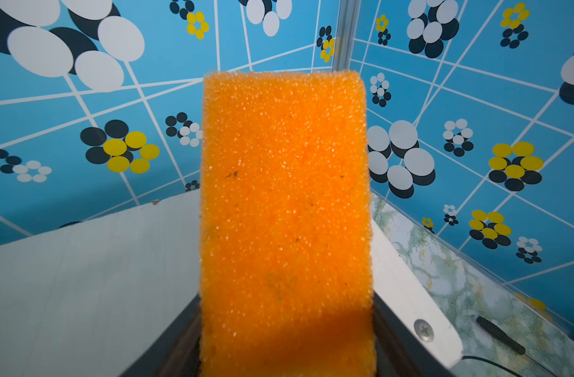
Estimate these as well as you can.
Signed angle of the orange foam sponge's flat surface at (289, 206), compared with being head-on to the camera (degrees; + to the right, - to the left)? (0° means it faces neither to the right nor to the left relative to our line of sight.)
0
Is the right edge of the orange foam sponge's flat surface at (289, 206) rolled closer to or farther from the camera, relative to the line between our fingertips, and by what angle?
2° closer to the camera
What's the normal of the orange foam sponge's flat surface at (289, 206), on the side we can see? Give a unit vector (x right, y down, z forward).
[-0.01, -0.01, -1.00]
